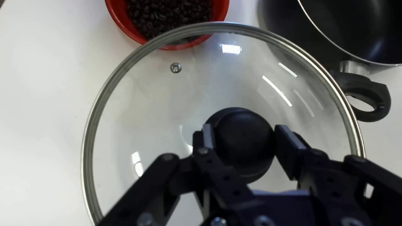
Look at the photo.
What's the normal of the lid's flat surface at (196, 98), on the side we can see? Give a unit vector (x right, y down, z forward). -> x=0.10, y=-0.22, z=-0.97
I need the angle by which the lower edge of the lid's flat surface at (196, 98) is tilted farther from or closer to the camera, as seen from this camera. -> closer to the camera by 17 degrees
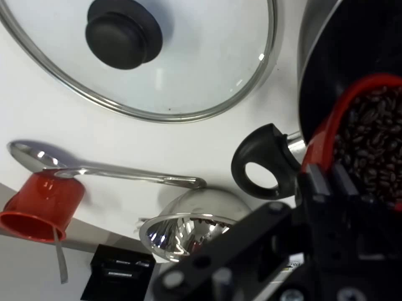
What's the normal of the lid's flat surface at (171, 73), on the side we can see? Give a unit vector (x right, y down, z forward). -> x=-0.19, y=0.76, z=-0.62
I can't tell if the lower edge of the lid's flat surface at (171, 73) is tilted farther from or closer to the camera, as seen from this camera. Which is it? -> farther from the camera
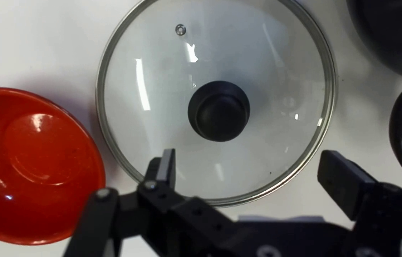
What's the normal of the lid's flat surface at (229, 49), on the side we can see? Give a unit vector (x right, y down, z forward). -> x=0.05, y=0.33, z=-0.94
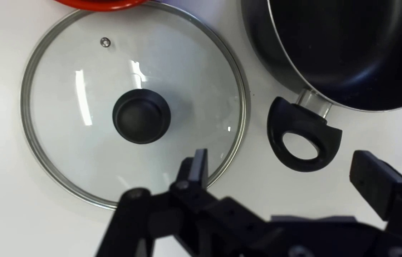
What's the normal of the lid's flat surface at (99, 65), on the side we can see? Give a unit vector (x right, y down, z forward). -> x=0.13, y=0.23, z=-0.97
